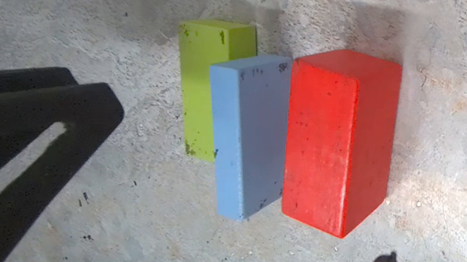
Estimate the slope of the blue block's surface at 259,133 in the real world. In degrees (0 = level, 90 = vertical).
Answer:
82°
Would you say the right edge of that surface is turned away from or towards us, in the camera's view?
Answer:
away
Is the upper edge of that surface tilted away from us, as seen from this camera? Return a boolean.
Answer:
false
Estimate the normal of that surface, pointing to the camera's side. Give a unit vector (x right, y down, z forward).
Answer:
x=0.54, y=0.29, z=-0.79
